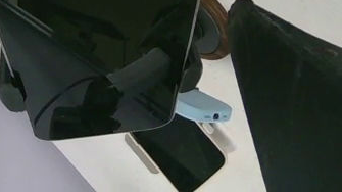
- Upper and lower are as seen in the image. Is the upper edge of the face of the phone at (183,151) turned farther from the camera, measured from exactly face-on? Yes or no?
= no
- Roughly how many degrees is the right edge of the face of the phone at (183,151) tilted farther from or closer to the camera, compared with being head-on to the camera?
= closer to the camera by 1 degree
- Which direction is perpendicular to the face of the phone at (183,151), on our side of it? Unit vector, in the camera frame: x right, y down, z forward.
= x=-0.04, y=0.16, z=-0.99
